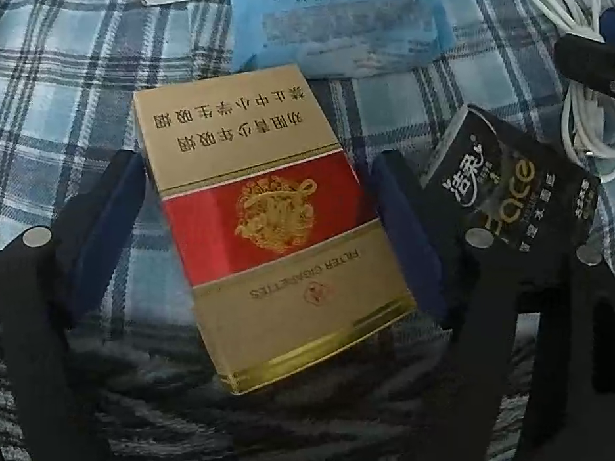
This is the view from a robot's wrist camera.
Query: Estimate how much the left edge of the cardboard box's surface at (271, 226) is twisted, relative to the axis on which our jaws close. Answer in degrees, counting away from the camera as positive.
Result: -6
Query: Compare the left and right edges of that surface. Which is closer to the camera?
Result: The left edge.
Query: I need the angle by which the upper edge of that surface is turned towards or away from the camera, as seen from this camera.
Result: Away from the camera by 17 deg.
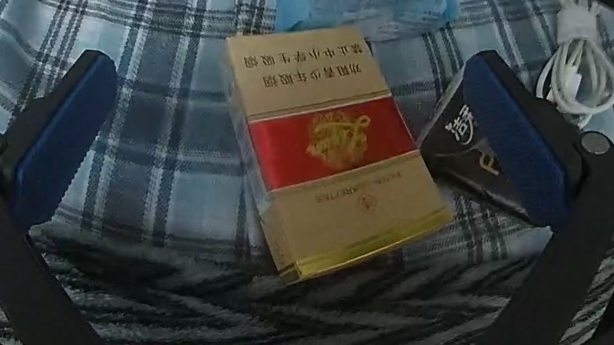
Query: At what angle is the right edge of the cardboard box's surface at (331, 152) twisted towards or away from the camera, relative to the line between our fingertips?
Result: Away from the camera by 12 deg.
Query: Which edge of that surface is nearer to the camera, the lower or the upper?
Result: The lower edge.
